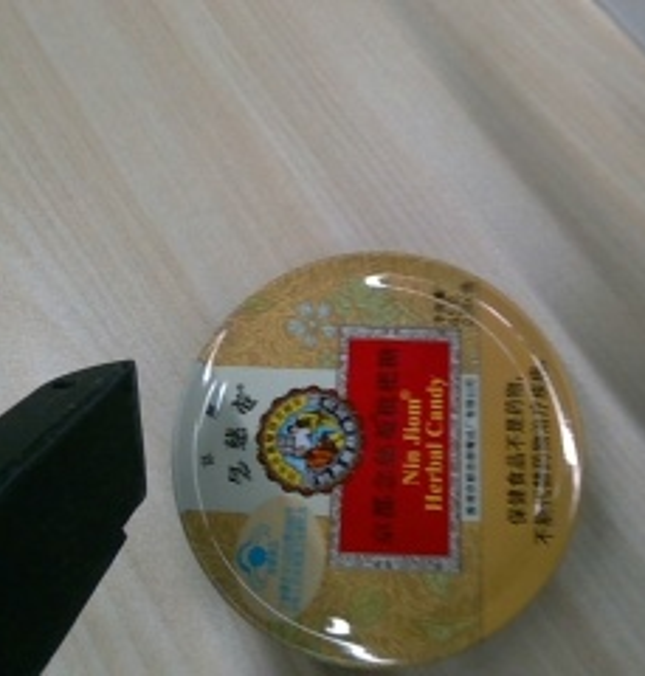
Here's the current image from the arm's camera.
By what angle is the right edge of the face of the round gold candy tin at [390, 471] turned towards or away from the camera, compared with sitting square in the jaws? towards by 1 degree
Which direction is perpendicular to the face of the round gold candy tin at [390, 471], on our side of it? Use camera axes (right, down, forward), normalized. [-0.08, -0.26, -0.96]
